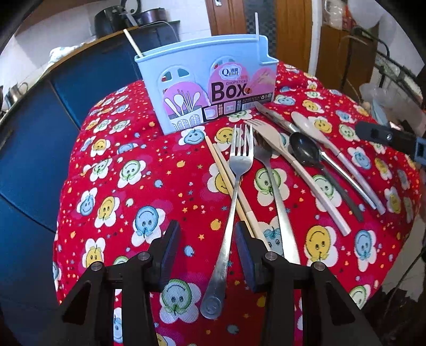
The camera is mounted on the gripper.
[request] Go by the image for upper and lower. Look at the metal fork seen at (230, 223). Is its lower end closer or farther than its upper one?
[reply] closer
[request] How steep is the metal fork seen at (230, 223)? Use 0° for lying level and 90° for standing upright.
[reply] 2 degrees
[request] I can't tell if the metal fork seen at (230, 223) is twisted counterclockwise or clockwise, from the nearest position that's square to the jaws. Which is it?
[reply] CW
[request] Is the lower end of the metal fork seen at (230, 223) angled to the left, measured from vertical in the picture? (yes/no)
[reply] yes
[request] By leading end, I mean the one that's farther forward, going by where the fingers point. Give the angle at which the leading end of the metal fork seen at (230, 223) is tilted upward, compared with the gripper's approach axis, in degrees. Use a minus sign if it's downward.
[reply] 45
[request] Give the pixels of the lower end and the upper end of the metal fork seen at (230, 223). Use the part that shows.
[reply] (207, 318) and (246, 124)
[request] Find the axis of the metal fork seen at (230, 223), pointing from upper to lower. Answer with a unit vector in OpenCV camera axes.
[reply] x=-0.21, y=0.82, z=-0.53
